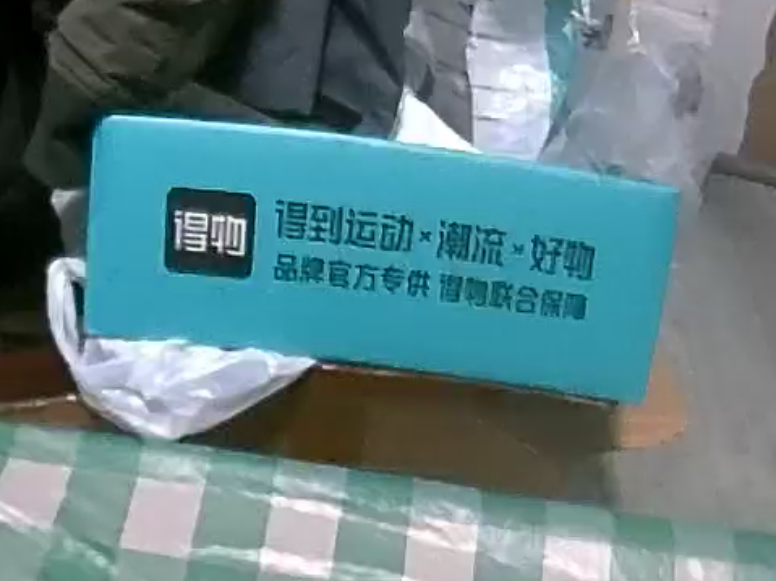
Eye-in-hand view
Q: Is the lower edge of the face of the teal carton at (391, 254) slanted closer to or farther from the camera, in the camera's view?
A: farther
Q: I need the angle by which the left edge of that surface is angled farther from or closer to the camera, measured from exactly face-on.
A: 3 degrees closer
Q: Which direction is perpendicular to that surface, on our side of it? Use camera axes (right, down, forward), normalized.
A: x=0.04, y=0.26, z=-0.97
